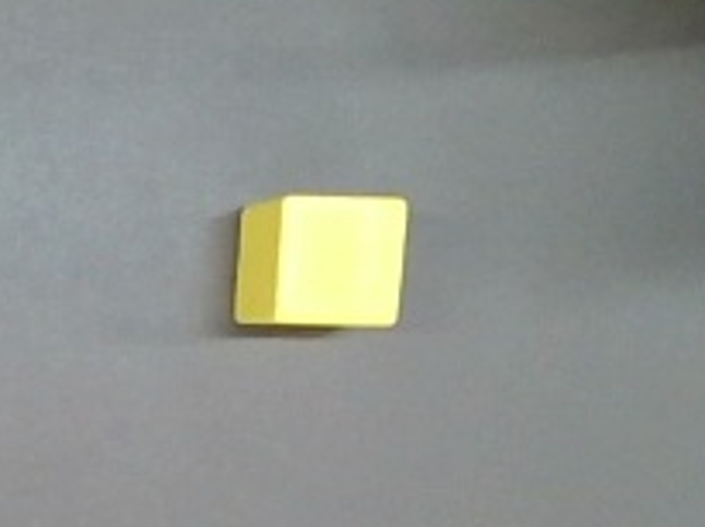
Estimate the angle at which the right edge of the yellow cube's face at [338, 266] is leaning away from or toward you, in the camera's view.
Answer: Away from me by 22 degrees.
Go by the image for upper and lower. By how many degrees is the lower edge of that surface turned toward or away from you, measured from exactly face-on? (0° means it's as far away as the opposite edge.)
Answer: Toward me by 1 degree.
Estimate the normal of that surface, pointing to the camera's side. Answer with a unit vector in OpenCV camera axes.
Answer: (0.38, -0.03, -0.93)
